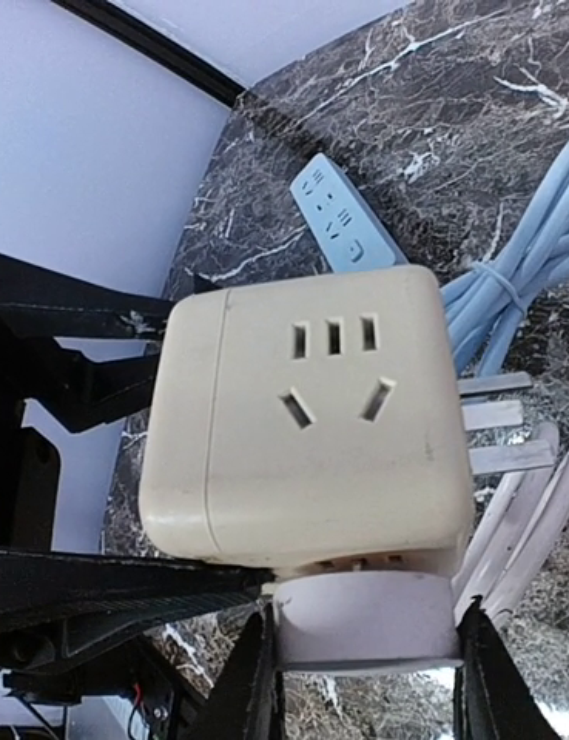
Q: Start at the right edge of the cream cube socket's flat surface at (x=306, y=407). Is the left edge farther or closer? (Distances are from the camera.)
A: Farther
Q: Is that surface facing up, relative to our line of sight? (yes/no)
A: Yes
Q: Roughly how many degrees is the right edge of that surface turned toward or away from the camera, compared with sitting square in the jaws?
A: 4° toward
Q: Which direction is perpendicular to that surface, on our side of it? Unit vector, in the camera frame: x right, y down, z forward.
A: [-0.23, -0.55, -0.80]
